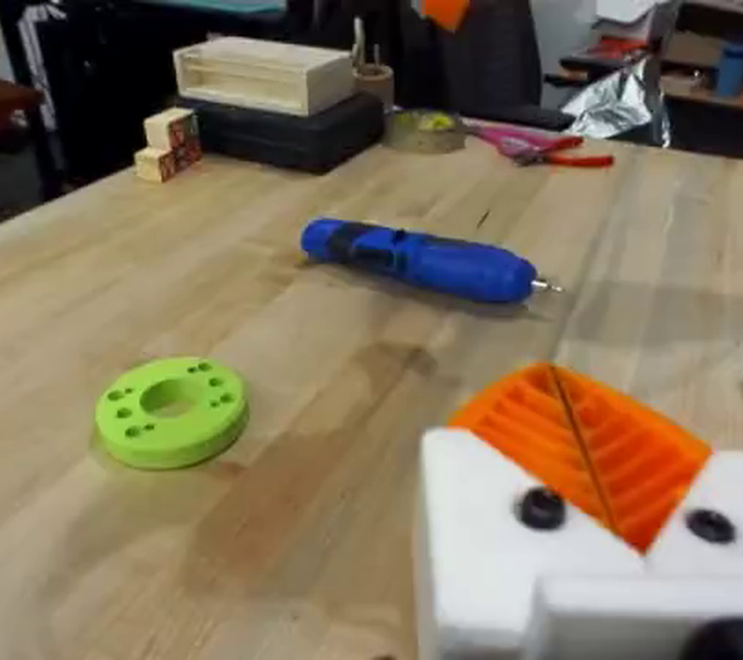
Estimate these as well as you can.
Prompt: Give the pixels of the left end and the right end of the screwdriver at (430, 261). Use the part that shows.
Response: (302, 232) and (560, 291)

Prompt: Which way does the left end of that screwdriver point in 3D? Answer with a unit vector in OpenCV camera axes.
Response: [-0.88, -0.25, 0.40]

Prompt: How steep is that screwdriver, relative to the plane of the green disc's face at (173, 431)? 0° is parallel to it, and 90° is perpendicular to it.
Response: 2 degrees

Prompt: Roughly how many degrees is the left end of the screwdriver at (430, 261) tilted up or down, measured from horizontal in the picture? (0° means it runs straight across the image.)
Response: 13 degrees up

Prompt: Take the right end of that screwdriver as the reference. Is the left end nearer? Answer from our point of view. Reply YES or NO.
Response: NO

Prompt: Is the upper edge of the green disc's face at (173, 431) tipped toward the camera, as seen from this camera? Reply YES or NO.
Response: NO

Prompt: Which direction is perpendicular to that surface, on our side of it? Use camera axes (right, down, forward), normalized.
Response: [0.01, -0.82, -0.57]

